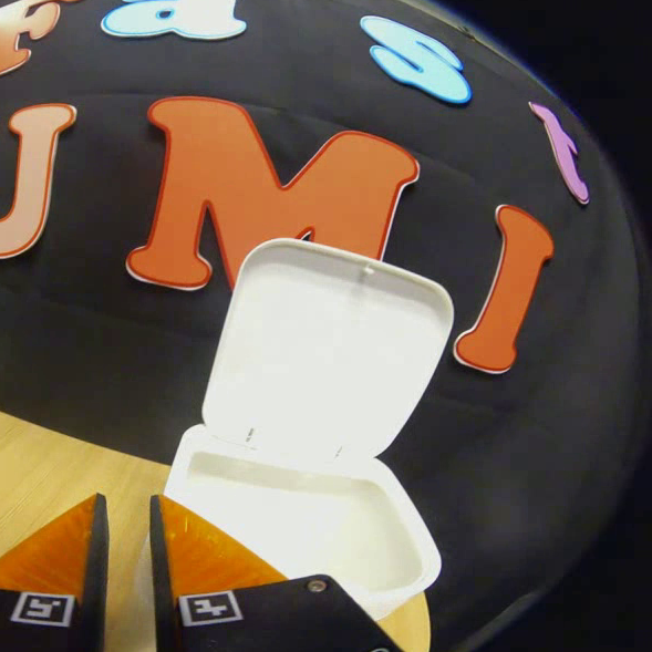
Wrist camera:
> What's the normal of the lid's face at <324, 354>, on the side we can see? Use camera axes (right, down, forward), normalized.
x=0.19, y=0.23, z=-0.95
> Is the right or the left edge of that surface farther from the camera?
the right edge
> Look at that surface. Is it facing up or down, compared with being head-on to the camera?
down
